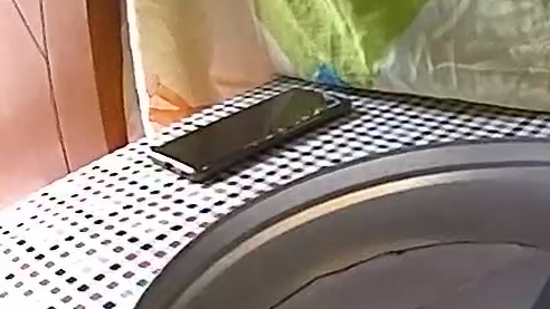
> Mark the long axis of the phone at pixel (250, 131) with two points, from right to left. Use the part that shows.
(345, 90) and (158, 175)
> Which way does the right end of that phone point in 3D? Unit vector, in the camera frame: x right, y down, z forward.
(0.78, -0.35, 0.51)
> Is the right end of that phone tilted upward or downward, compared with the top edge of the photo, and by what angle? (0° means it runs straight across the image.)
upward by 24°
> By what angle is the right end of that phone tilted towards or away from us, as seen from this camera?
away from us by 30°
